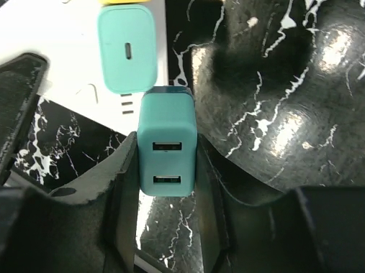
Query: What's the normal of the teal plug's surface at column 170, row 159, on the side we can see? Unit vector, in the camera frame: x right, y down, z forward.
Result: x=0.05, y=0.51, z=-0.86
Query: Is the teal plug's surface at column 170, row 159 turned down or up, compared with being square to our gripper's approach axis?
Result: Up
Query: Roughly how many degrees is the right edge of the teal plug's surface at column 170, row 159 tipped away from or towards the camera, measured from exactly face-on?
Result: 1 degree away
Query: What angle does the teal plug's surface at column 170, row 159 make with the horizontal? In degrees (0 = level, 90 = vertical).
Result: 25 degrees
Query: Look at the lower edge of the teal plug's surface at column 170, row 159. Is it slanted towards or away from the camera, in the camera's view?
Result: Away
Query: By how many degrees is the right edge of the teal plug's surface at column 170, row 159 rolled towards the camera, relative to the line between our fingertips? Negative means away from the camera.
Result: -1
